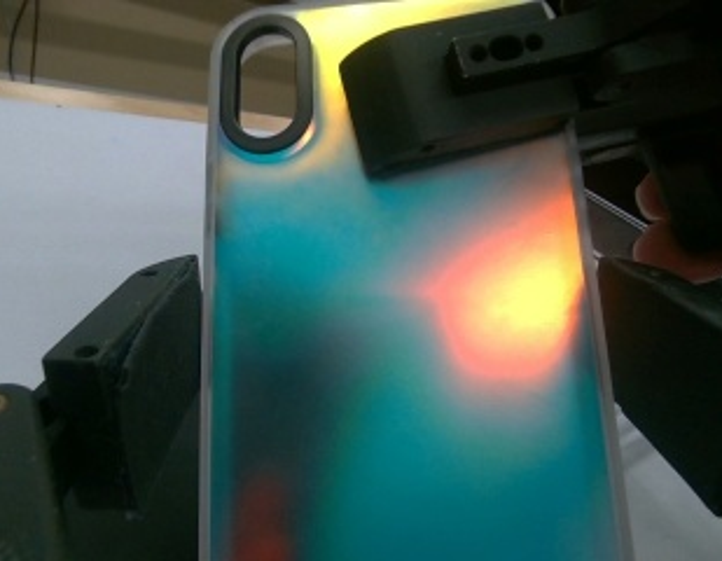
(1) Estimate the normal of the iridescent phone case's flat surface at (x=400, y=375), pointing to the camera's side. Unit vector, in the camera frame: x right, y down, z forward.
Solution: [-0.01, -0.14, -0.99]
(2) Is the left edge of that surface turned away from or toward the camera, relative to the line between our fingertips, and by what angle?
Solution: 3° away
